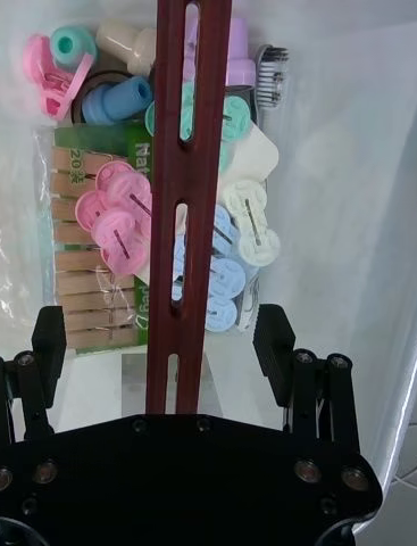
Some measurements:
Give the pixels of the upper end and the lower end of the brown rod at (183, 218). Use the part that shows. (195, 0) and (171, 415)
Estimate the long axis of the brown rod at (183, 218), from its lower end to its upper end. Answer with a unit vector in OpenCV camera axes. (0.08, -0.94, -0.34)
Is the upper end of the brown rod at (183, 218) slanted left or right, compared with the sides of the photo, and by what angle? 3 degrees right
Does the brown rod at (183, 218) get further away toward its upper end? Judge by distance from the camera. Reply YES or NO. NO
